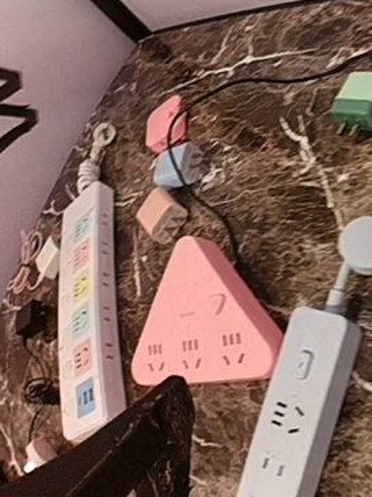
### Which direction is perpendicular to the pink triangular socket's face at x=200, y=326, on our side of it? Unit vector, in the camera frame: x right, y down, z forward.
(-0.70, -0.20, -0.69)

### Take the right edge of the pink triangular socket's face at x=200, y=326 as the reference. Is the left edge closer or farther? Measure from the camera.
Farther

